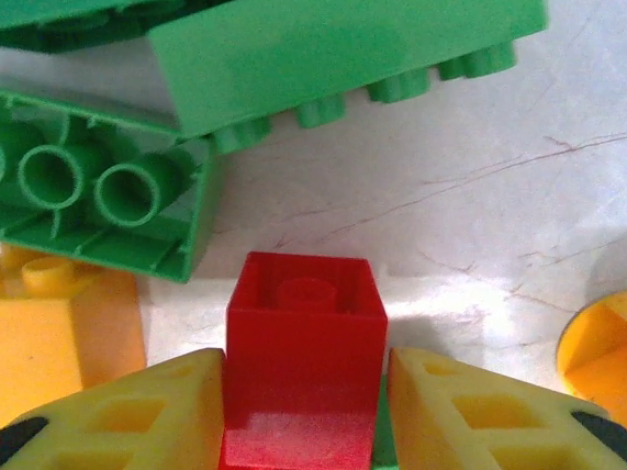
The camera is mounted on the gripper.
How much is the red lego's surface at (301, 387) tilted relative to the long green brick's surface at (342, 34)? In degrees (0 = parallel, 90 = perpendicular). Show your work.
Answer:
Normal (right, down, forward): [-0.01, 0.30, -0.95]
Other normal: [0.01, 0.32, -0.95]
Result: 1°
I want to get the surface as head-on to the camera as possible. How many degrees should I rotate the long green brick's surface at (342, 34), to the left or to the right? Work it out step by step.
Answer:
Normal (right, down, forward): [0.01, 0.32, -0.95]
Result: turn it 4° left
